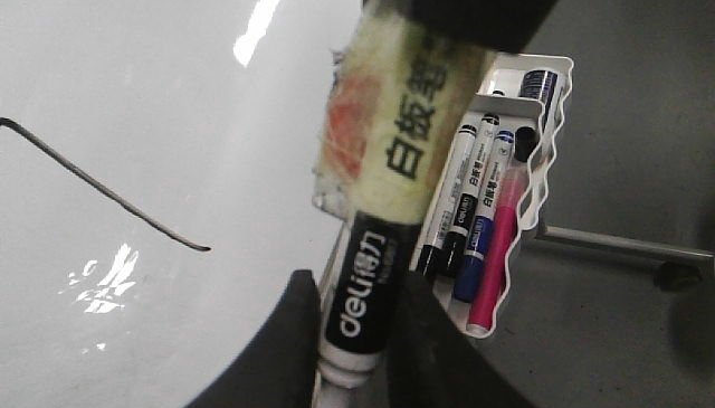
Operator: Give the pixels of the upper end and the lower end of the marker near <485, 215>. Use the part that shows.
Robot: <506, 130> and <464, 301>
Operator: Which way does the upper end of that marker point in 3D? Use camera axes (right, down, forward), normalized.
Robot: [0.32, -0.89, 0.34]
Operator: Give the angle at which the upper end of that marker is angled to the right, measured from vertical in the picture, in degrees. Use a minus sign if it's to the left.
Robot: 14
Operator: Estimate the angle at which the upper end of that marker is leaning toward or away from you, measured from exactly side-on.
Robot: Away by 23 deg
